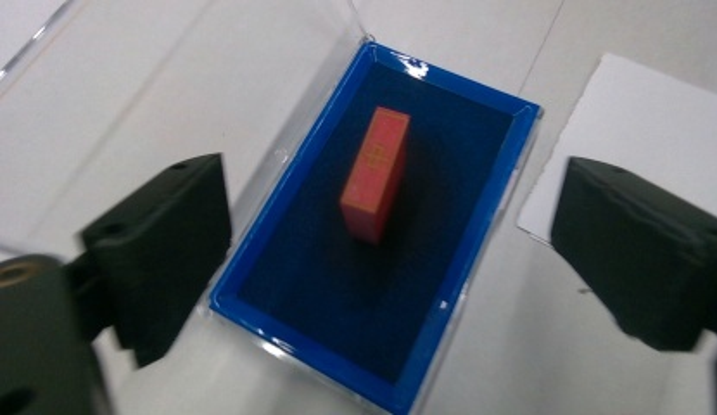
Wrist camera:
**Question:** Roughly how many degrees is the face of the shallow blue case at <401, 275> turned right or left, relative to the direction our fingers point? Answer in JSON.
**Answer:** {"direction": "left", "degrees": 4}

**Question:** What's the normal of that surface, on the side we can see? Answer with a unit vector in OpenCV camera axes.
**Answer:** [-0.07, -0.31, -0.95]

